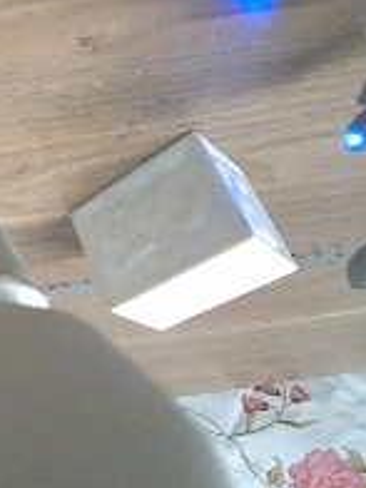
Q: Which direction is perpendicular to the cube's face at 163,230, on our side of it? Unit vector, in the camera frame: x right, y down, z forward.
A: (-0.34, -0.27, -0.90)
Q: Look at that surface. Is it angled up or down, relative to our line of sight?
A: up
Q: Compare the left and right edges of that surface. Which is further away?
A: left
